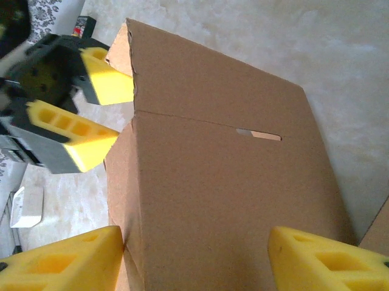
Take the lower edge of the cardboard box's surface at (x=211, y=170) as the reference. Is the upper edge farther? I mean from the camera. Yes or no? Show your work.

Normal (right, down, forward): x=0.57, y=-0.36, z=-0.74
Result: Yes

